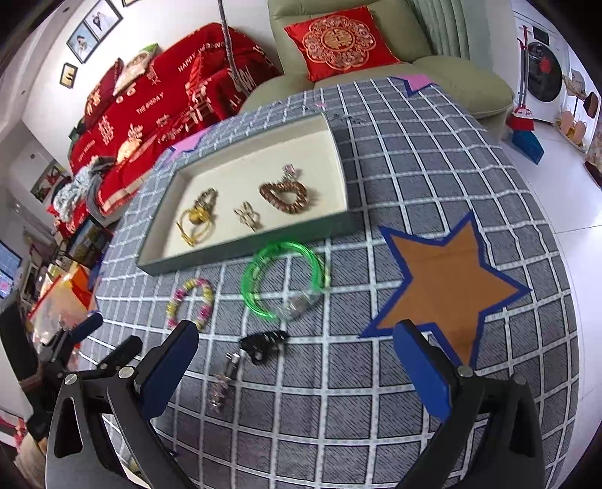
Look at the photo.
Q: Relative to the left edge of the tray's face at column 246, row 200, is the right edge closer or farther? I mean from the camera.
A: closer
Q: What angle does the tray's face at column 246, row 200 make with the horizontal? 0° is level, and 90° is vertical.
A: 0 degrees
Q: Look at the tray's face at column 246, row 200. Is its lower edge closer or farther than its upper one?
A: closer
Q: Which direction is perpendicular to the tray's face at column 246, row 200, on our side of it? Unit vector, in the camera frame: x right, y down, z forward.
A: (-0.31, -0.52, -0.80)
